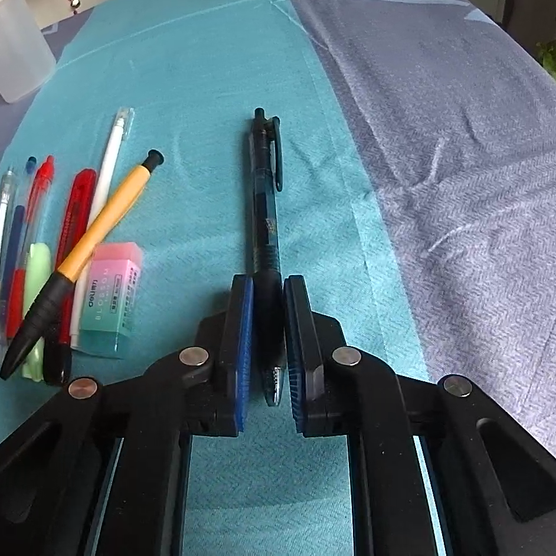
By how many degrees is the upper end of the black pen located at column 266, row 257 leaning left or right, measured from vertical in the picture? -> Left by 2°.
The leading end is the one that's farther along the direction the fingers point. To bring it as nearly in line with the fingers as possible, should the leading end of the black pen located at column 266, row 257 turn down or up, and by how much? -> Turn it down by 36°.
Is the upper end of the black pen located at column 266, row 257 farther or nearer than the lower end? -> Farther.
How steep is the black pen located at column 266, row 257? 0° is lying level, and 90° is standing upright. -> 0°.
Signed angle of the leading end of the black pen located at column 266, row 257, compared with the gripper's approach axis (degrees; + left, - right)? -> 2
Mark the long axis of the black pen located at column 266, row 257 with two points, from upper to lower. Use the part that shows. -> column 262, row 108 and column 270, row 405
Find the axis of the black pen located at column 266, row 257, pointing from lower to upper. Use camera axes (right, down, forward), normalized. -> [-0.04, -0.90, 0.43]
